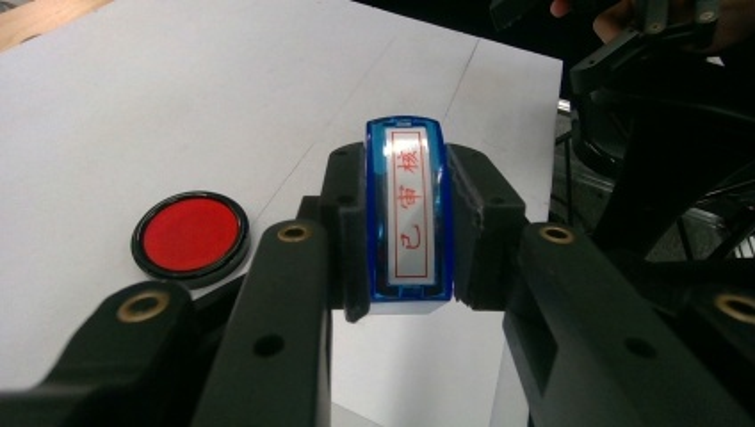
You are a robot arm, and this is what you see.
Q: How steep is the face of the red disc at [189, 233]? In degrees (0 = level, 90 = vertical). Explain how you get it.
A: Normal (right, down, forward): [0.12, -0.61, -0.78]
Up: [0.13, -0.62, -0.78]
Result: 1 degree.
